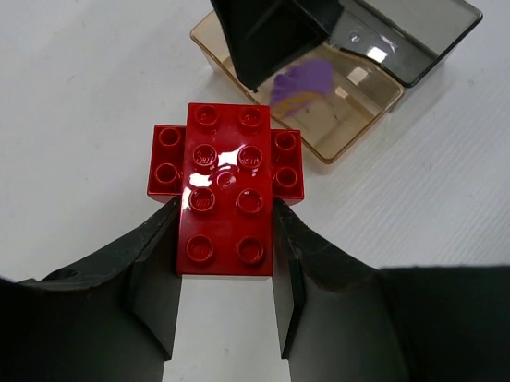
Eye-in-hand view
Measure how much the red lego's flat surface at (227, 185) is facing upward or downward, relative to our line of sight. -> up by 21°
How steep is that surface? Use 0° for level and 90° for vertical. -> 14°
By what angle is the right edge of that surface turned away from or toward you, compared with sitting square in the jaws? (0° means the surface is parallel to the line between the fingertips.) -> 0°
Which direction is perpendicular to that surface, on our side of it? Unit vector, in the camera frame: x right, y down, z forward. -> (0.04, -0.34, -0.94)
